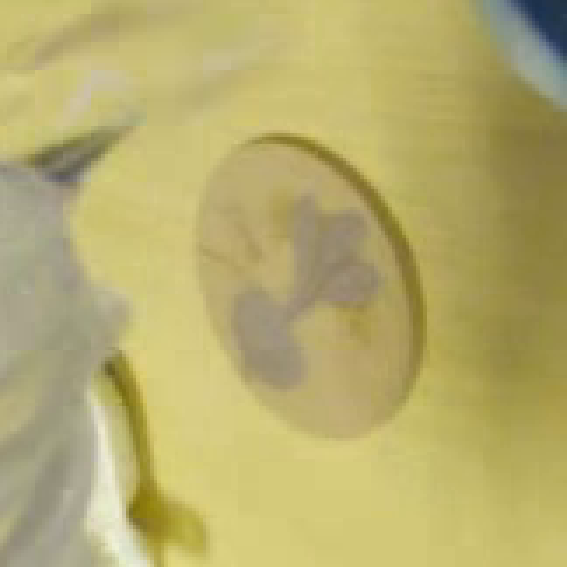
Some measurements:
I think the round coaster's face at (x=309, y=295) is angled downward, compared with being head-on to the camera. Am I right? Yes.
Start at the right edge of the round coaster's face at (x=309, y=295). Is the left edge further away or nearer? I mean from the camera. Further away.
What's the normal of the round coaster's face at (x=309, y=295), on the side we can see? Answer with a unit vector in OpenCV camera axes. x=-0.78, y=0.26, z=-0.57
